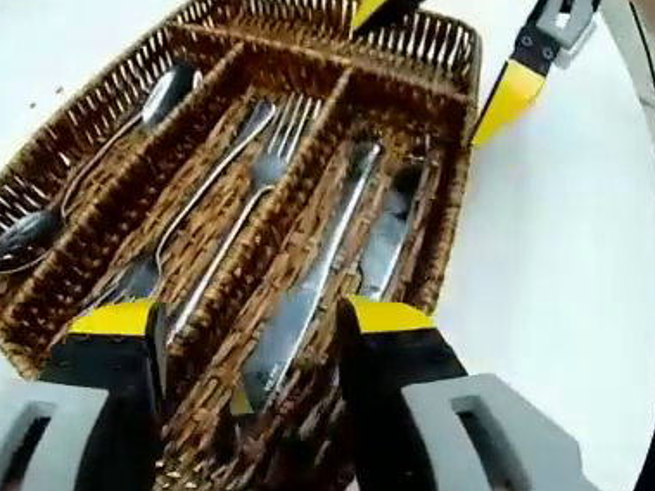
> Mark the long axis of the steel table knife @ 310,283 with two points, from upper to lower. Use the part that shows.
371,141 and 237,416
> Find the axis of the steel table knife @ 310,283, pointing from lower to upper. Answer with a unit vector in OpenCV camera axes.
(0.37, -0.84, 0.40)
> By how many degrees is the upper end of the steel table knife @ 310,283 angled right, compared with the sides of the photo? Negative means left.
26
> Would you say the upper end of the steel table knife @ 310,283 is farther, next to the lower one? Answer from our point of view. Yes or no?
yes
